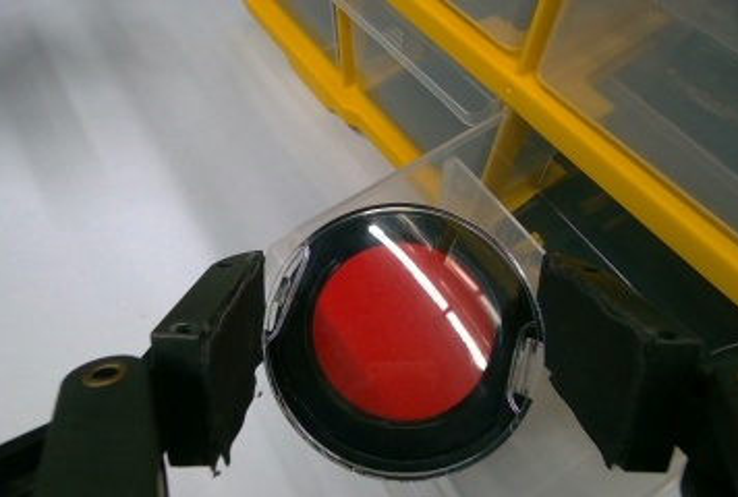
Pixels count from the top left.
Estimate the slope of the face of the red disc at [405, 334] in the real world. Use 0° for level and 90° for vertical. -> 9°
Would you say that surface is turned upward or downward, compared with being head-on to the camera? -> up
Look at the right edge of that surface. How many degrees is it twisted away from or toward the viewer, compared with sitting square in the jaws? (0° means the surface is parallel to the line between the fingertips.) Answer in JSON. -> {"direction": "toward", "degrees": 5}
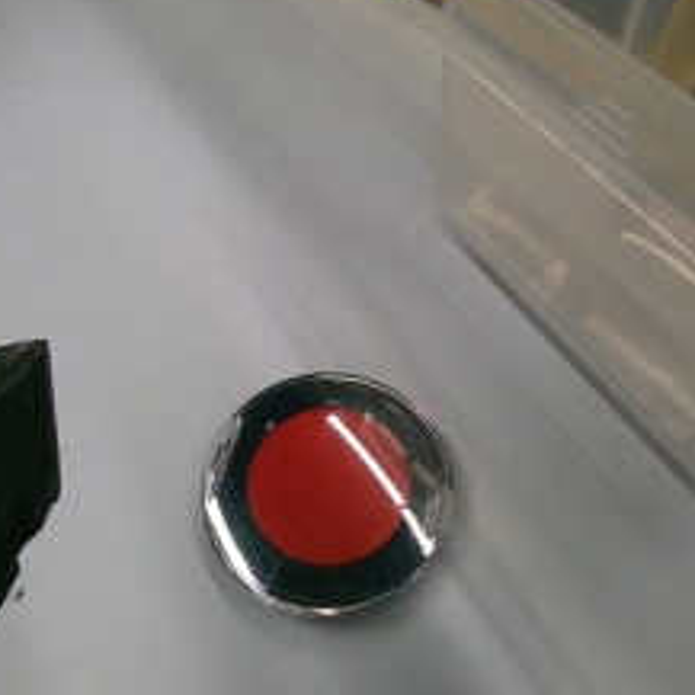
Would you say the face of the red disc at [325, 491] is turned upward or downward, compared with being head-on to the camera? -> up
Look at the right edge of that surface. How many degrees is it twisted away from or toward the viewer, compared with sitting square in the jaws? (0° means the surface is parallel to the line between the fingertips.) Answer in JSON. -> {"direction": "toward", "degrees": 3}
